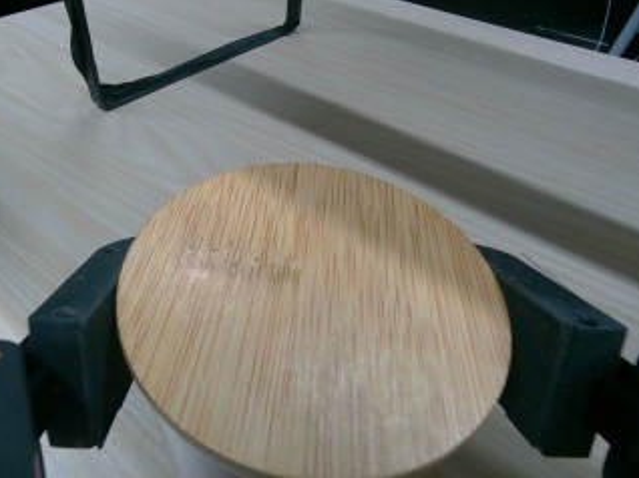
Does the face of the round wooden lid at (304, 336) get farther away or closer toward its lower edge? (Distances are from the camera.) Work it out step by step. Normal (right, down, forward): [0.14, -0.70, -0.70]
Result: closer
